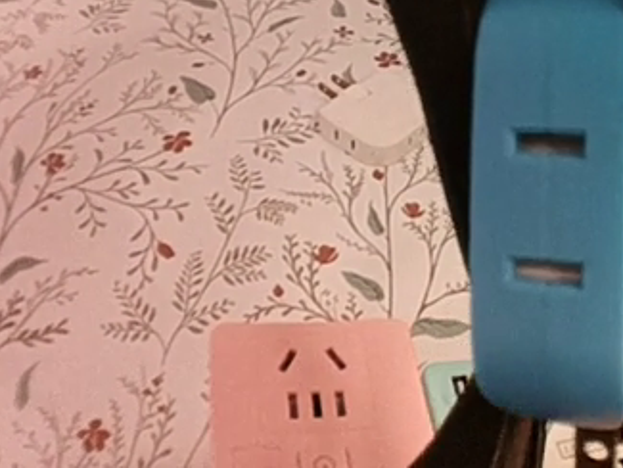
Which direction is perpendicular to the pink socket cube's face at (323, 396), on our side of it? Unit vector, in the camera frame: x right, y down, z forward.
x=-0.03, y=-0.65, z=-0.76
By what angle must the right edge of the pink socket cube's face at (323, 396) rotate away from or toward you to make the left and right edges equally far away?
turn it 3 degrees away from me
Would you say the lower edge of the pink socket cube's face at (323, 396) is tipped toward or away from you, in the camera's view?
toward
